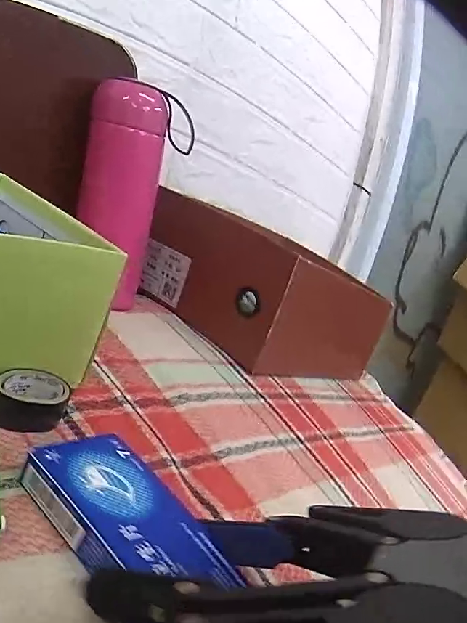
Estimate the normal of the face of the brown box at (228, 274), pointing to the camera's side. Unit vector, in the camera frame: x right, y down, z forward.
(-0.55, -0.06, -0.83)

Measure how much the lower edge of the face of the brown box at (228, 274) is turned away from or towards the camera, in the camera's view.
7° towards

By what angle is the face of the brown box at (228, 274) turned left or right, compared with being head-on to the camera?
34° left

